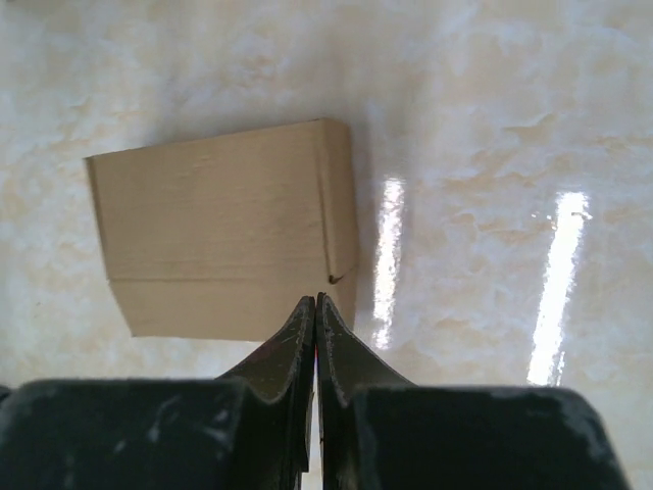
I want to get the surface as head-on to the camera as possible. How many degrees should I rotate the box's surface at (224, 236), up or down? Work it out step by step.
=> Normal (right, down, forward): (-0.34, 0.17, -0.92)
Result: turn it 11 degrees up
